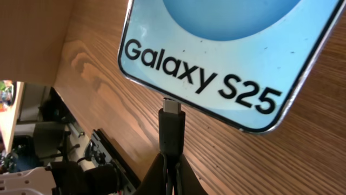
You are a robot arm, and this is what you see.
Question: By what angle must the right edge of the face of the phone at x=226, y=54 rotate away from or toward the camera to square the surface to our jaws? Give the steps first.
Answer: Normal (right, down, forward): x=-0.39, y=0.10, z=-0.91
Line between the fingertips: x=1.00, y=0.01, z=0.00
Result: Turn it 23° away from the camera.

